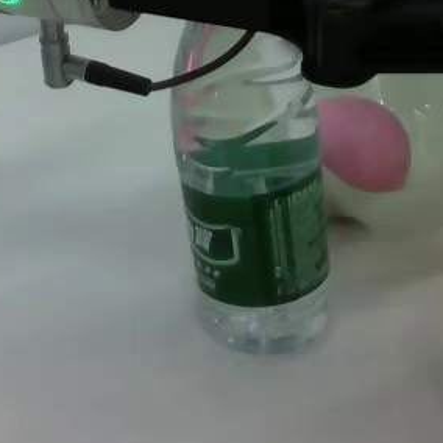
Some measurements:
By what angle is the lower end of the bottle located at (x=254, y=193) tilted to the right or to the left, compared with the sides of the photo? right by 5°
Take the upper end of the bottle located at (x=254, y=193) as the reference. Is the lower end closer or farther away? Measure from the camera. farther away
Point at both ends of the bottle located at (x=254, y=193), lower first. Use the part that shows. (x=269, y=353) and (x=240, y=36)
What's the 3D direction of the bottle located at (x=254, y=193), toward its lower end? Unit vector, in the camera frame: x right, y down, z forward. (0.09, 0.89, 0.44)
